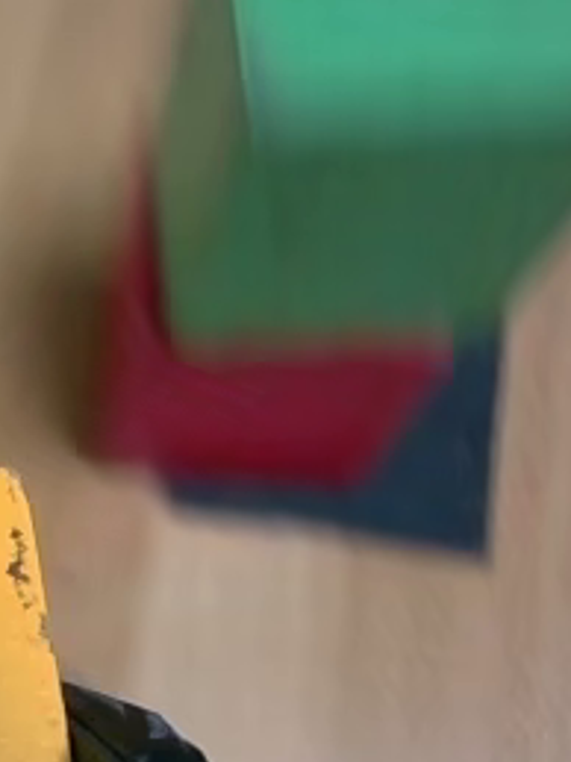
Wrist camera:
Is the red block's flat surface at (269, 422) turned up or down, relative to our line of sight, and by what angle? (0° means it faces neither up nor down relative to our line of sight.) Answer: 59° down
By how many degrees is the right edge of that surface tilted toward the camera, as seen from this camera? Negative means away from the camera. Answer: 4
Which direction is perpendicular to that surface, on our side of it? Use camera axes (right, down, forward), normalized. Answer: [-0.03, 0.84, -0.55]
